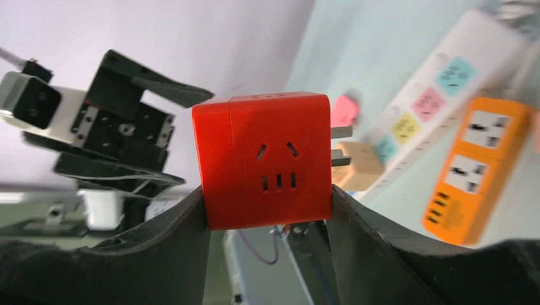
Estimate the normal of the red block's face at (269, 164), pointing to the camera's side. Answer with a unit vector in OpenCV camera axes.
(0.08, 0.21, -0.97)
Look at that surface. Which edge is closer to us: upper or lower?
The upper edge.
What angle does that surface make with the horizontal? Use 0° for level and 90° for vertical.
73 degrees.
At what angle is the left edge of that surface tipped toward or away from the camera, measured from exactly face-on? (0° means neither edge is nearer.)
Toward the camera by 5 degrees.
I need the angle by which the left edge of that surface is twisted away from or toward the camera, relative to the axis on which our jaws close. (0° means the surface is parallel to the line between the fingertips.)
Toward the camera by 5 degrees.
